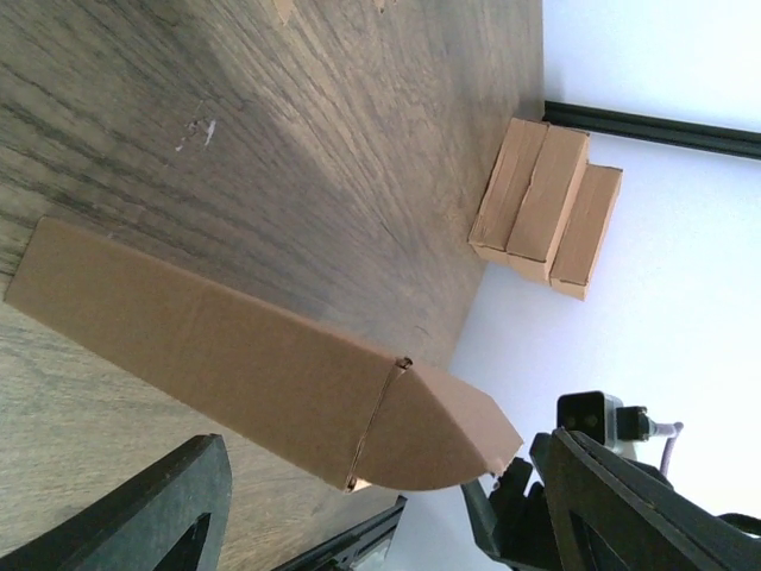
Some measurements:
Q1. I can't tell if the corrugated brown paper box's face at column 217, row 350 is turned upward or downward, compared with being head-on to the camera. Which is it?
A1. Up.

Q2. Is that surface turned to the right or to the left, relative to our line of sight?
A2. Left.

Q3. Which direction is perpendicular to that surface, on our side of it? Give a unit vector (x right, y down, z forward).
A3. [-0.32, -0.25, -0.91]

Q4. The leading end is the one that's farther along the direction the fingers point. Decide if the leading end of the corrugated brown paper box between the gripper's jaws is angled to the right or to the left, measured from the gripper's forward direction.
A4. Left.

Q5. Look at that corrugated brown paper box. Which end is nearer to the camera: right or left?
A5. Right.

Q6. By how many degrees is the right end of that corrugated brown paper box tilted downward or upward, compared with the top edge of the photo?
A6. 24 degrees down.

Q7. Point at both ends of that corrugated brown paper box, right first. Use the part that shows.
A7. column 509, row 477 and column 14, row 260

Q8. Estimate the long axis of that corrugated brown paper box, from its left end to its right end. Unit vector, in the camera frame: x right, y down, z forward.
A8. [0.89, 0.28, -0.36]

